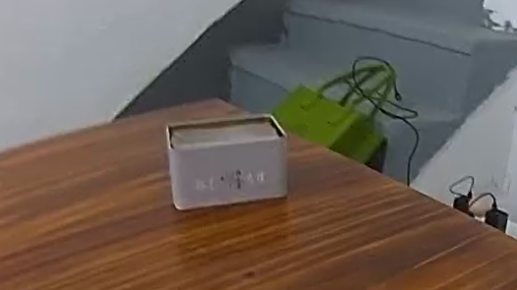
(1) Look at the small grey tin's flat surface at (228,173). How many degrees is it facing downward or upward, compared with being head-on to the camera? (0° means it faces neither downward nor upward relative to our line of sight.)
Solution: downward by 18°
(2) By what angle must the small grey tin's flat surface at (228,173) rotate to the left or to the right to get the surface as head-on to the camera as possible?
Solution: turn it to the left by 9°
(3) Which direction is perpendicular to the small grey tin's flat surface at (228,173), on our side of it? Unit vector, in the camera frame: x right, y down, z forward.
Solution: x=0.19, y=0.26, z=-0.95
